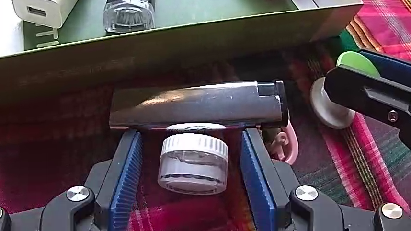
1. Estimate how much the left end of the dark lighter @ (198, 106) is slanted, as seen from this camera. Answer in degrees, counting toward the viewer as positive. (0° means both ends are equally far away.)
-4
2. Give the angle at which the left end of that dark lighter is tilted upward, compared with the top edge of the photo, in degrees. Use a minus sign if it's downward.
-3
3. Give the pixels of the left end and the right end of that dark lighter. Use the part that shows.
(108, 109) and (288, 101)
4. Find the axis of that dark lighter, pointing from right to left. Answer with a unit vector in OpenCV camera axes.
[-1.00, 0.05, 0.04]
